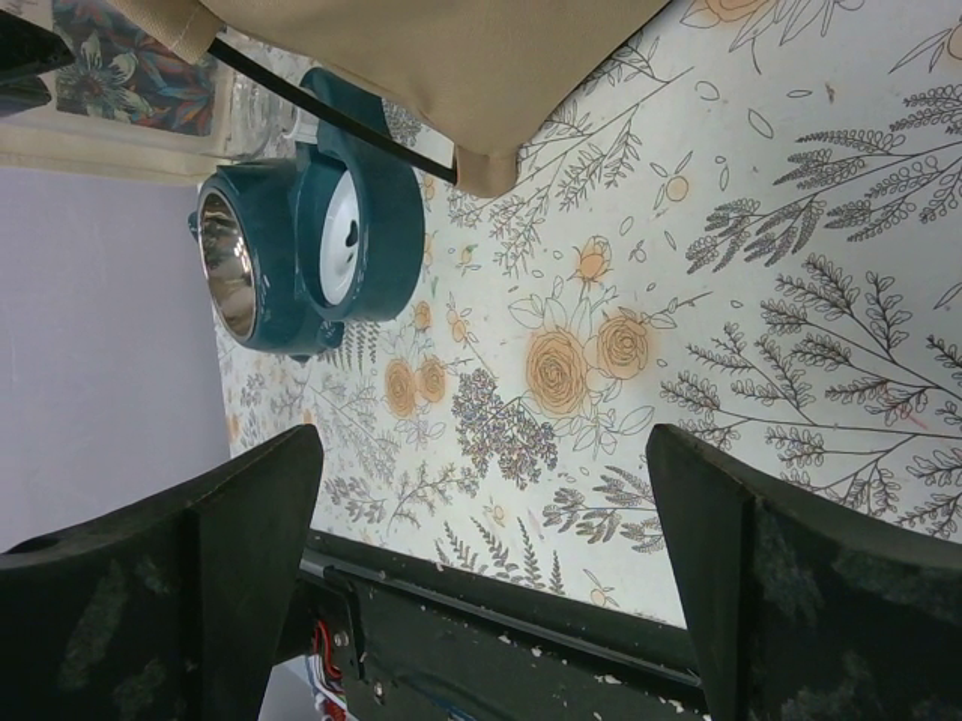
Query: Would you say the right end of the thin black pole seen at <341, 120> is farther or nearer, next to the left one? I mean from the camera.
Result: farther
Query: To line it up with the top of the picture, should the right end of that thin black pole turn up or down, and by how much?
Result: turn it up by 29°
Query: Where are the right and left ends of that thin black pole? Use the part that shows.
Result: <455, 182> and <210, 48>
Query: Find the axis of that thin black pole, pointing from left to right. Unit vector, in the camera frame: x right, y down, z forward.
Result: [0.68, 0.18, 0.71]
